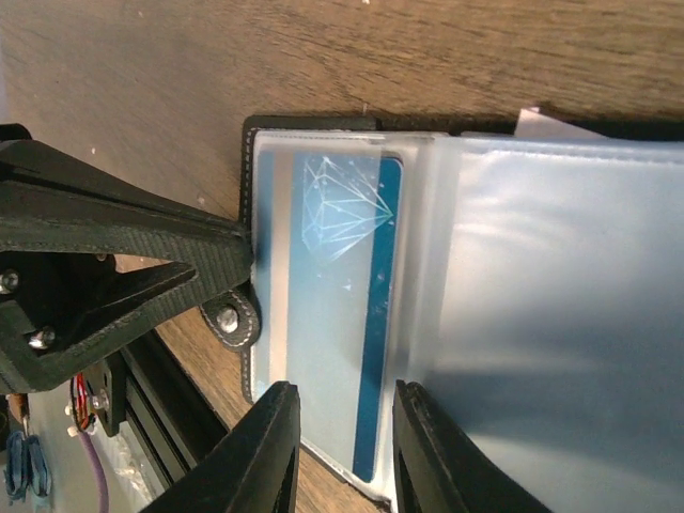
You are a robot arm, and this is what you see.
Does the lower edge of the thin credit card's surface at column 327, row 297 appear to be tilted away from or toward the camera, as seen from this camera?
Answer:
away
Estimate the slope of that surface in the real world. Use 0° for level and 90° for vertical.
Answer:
1°
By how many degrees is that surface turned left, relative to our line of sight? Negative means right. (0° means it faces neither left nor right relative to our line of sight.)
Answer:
48
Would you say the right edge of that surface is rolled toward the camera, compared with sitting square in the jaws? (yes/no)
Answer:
yes
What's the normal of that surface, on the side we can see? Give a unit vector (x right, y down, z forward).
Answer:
(-0.71, 0.14, -0.70)
